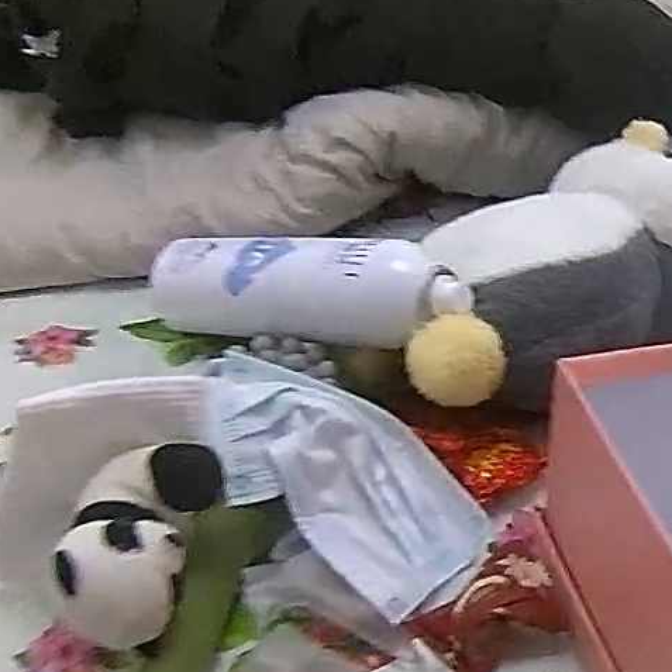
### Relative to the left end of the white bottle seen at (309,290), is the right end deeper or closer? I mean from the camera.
Closer.

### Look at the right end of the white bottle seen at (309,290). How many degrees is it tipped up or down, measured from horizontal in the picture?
3 degrees down.

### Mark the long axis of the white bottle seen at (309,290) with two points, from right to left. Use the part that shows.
(470,299) and (149,283)

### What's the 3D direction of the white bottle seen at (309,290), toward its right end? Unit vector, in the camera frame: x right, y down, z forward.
[0.77, 0.07, -0.63]

